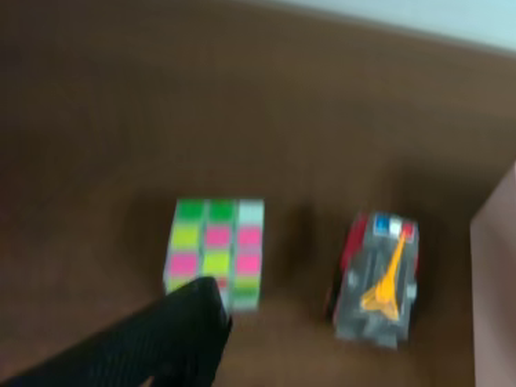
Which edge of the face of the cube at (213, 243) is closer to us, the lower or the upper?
The lower edge
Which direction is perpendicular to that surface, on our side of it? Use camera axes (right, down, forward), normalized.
x=0.02, y=-0.51, z=-0.86
